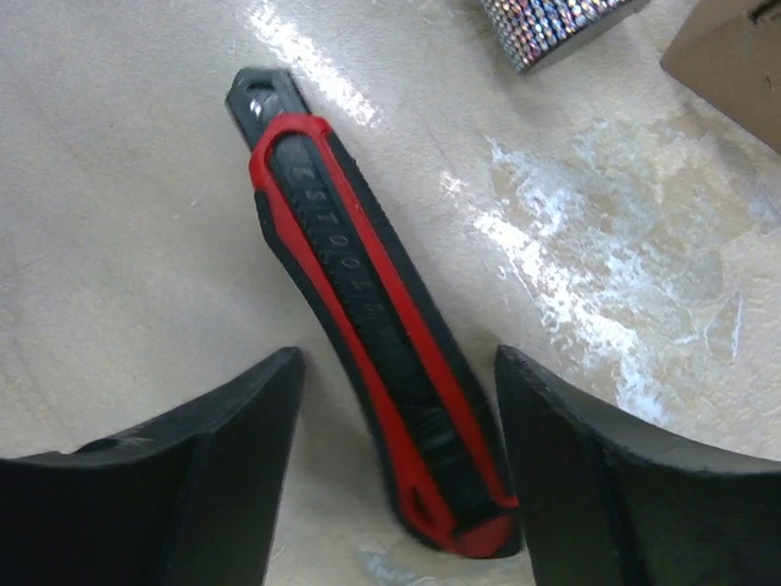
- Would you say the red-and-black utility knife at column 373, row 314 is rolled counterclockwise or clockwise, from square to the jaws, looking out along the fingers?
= Counterclockwise
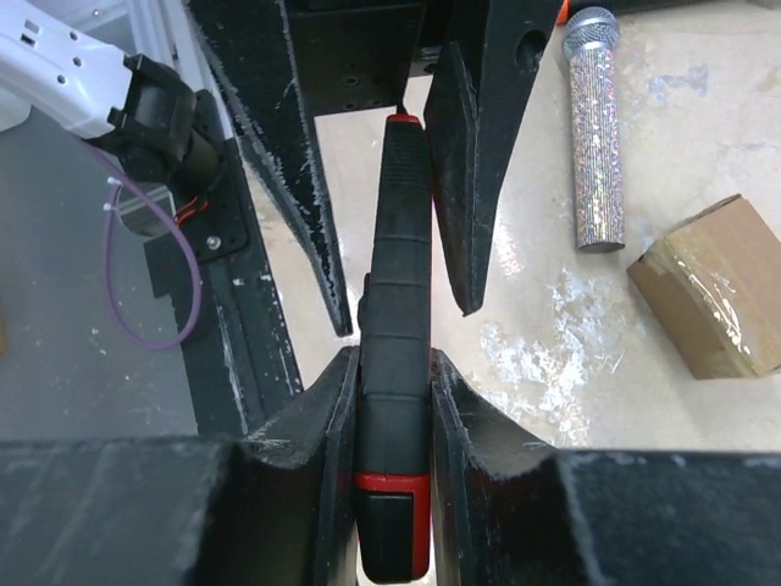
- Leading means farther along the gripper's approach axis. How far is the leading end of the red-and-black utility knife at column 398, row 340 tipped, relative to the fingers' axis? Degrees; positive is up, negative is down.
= 13
